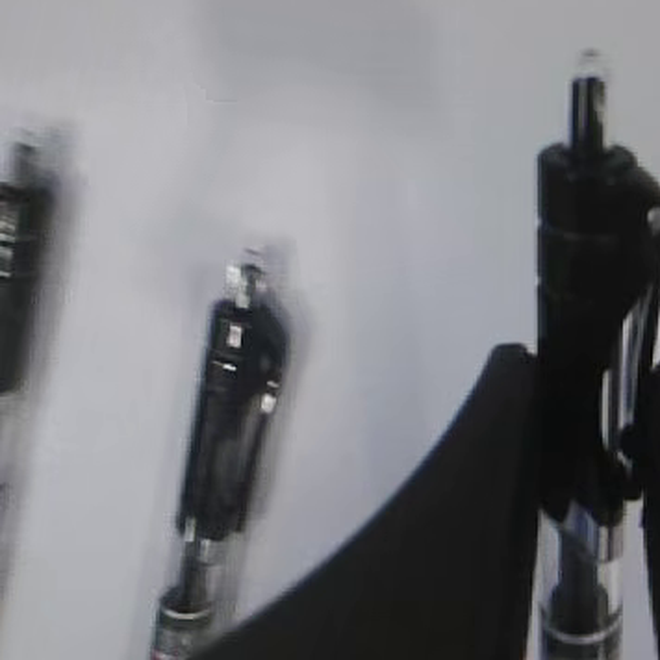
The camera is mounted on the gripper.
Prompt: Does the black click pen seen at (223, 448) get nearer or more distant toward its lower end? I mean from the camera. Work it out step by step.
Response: Ends: lower (179, 659); upper (263, 263)
Axis, upper to lower (right, down, forward): (-0.18, 0.90, 0.39)
Result: more distant

